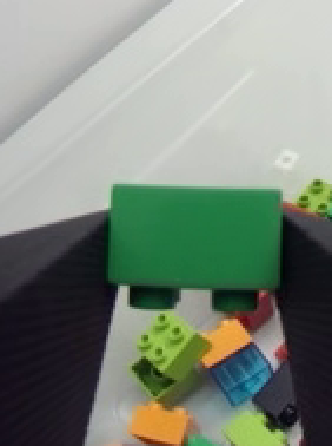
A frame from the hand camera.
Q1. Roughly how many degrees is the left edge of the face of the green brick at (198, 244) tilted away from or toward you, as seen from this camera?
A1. 2° away from me

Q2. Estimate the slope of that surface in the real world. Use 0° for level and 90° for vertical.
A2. 38°

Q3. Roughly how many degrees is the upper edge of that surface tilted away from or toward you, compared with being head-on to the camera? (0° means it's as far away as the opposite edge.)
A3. 4° toward me

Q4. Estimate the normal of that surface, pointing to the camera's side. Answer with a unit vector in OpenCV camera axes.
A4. (-0.10, 0.02, -1.00)

